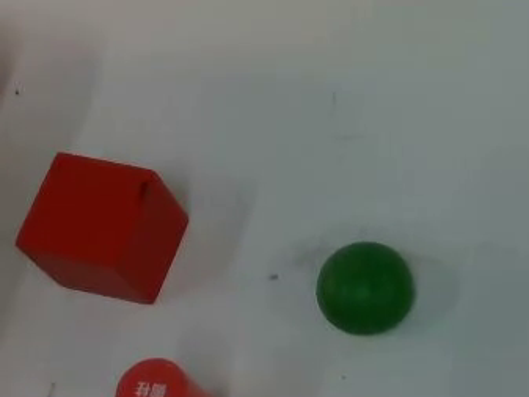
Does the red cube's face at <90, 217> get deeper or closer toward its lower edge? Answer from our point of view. closer
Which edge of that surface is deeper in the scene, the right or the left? the left edge
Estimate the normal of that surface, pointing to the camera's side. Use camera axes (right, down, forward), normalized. x=-0.23, y=-0.45, z=-0.86
